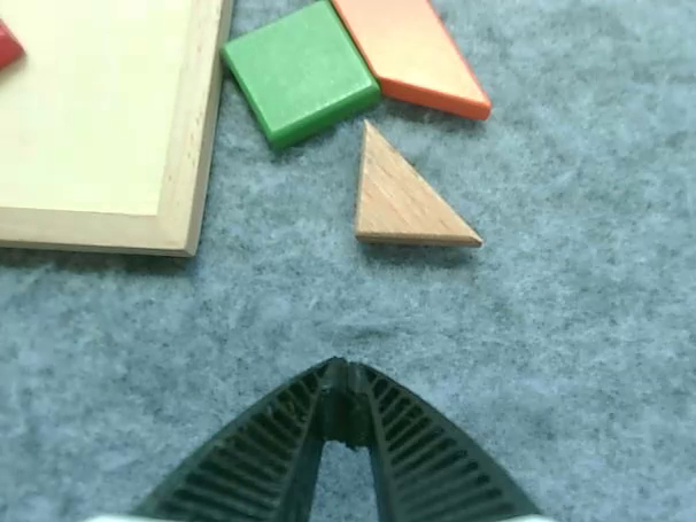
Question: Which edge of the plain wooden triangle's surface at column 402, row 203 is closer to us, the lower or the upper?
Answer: Lower.

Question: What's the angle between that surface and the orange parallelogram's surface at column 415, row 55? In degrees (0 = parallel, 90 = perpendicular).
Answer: 1°.

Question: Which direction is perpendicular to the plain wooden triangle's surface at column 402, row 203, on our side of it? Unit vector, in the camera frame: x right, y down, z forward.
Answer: (-0.08, -0.26, -0.96)

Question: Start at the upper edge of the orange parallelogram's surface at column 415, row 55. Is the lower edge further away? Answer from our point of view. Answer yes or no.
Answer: No.

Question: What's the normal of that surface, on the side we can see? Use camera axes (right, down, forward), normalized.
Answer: (-0.07, -0.26, -0.96)

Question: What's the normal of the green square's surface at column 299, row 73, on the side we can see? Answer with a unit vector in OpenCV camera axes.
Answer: (-0.07, -0.23, -0.97)

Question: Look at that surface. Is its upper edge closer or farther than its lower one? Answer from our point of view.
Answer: Farther.

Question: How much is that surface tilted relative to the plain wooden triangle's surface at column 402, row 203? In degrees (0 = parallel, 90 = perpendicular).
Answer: 1°.

